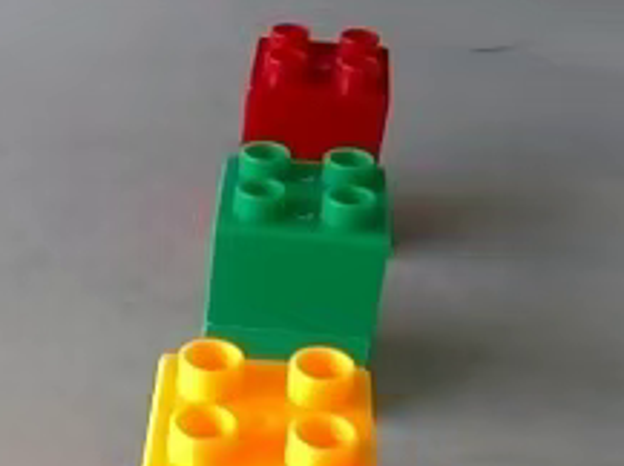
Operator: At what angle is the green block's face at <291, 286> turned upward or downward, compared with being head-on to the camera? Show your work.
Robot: Normal (right, down, forward): [0.04, 0.40, -0.92]
Result: 26 deg down
